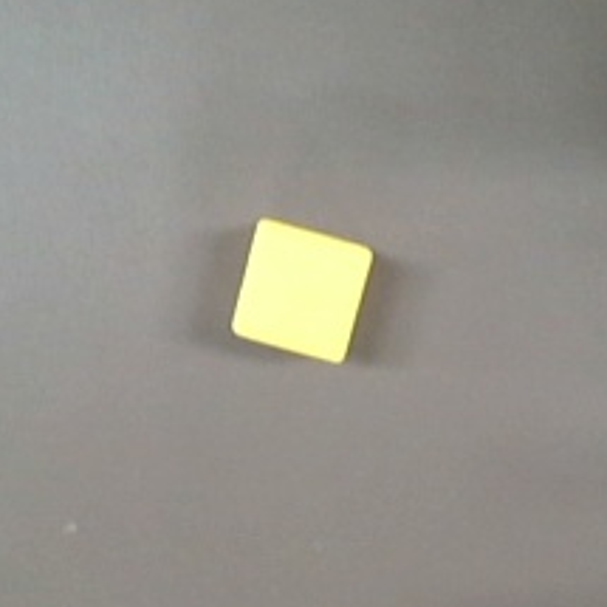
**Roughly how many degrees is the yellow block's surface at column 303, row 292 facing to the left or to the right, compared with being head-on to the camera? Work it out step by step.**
Normal (right, down, forward): [-0.01, 0.06, -1.00]
Result: 0°.

